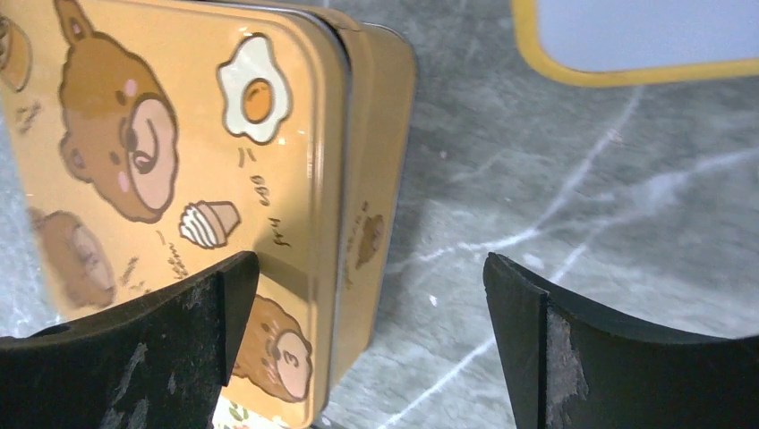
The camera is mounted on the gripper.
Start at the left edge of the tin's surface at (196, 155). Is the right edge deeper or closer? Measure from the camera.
Closer.
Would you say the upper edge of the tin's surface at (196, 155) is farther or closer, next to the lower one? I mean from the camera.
Closer.
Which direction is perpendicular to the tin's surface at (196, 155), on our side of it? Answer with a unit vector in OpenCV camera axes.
(-0.41, 0.34, -0.85)
